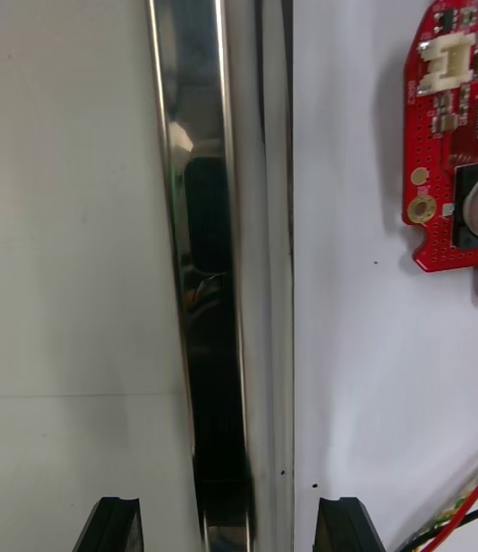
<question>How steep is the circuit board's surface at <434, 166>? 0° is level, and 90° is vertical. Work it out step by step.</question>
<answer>Normal (right, down, forward): x=-0.09, y=0.40, z=-0.91
Up: x=-0.09, y=0.21, z=-0.97
Result: 11°</answer>
